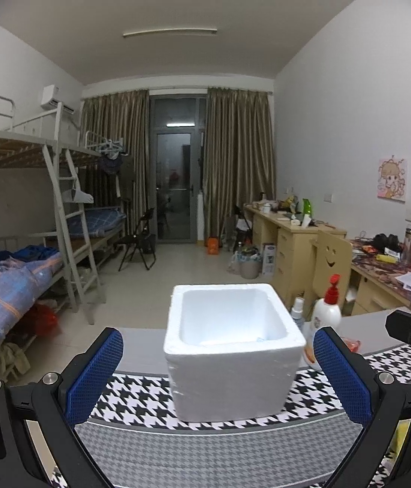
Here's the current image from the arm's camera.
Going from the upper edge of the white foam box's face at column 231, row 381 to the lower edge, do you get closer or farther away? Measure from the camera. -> Farther away
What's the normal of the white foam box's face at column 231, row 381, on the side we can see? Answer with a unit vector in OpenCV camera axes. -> [0.04, 0.27, -0.96]
